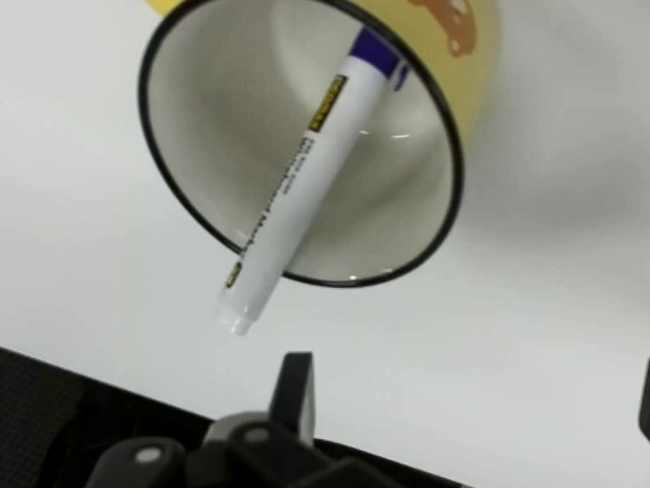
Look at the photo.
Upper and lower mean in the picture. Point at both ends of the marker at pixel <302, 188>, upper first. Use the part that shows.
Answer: <382, 38> and <227, 330>
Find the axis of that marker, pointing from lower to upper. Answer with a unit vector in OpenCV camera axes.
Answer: x=0.46, y=-0.87, z=0.17
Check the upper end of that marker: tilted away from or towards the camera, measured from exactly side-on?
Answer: Away
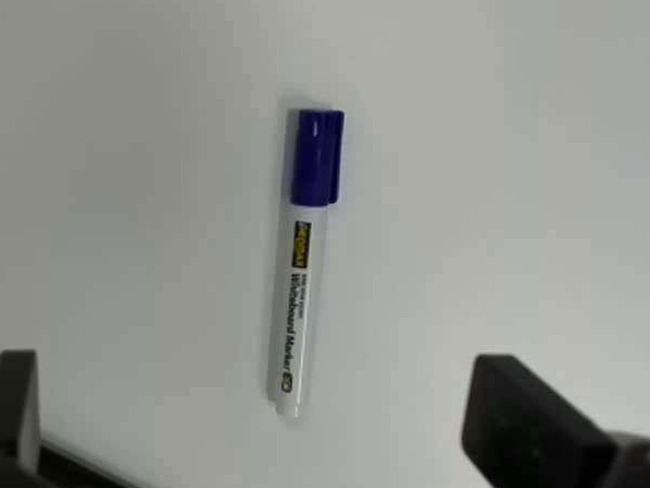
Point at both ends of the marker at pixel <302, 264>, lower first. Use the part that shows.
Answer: <286, 416> and <319, 109>
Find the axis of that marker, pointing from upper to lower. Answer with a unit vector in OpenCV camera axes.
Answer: x=-0.10, y=0.97, z=0.23
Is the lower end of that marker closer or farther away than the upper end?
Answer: Farther away
